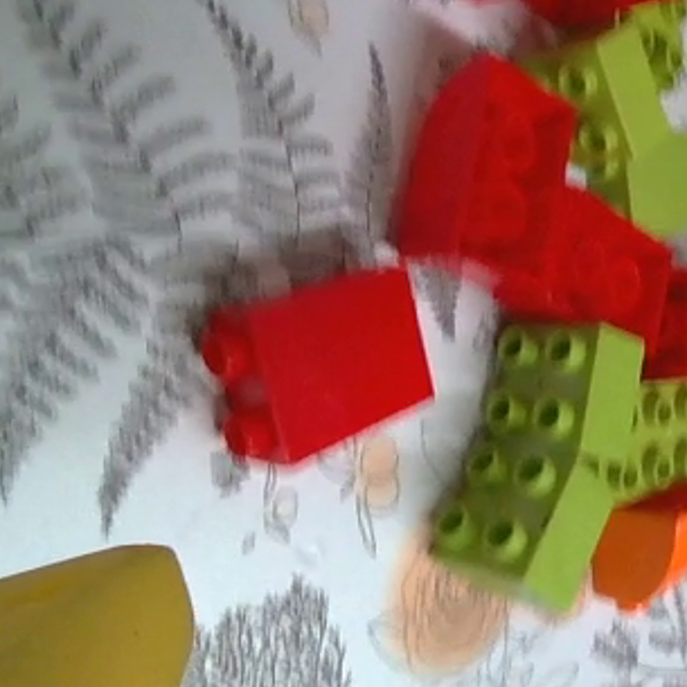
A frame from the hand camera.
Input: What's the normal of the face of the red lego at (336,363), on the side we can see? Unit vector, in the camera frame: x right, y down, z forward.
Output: x=0.56, y=0.03, z=-0.83
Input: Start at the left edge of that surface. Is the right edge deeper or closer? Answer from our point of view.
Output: deeper
